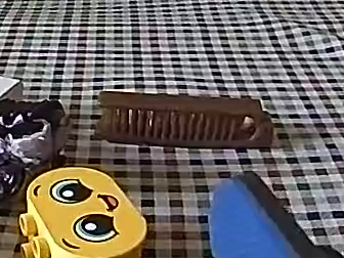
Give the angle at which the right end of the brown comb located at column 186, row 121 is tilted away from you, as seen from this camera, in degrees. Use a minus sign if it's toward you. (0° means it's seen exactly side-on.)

5

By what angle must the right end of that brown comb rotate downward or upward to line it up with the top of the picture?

turn it 2 degrees up

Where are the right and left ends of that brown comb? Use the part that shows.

column 275, row 124 and column 97, row 116

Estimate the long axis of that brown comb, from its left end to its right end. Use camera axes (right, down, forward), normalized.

(1.00, 0.06, 0.06)

